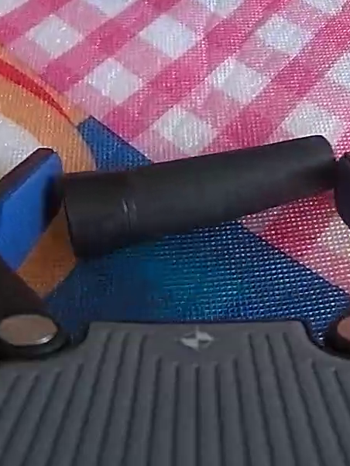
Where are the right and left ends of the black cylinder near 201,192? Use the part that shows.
334,158 and 66,221
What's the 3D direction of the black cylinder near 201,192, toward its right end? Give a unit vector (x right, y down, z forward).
(0.93, -0.23, 0.30)
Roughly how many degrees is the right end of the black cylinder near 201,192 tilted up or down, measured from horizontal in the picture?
Up by 13 degrees
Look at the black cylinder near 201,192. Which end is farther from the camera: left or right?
Right
